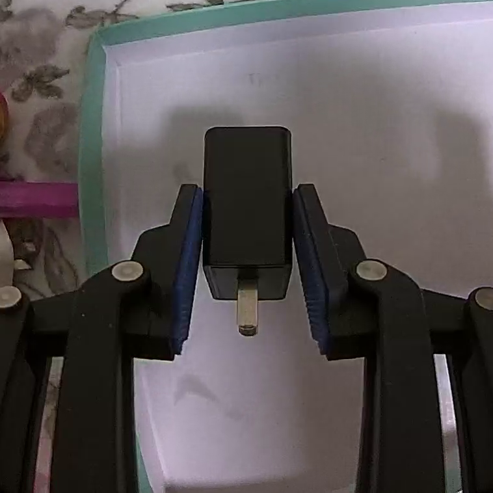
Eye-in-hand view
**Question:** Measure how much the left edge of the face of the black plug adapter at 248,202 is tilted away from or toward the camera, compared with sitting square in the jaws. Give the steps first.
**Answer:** Normal (right, down, forward): [-0.05, -0.29, -0.95]
Line between the fingertips: [1.00, 0.00, 0.02]
Result: away by 4 deg

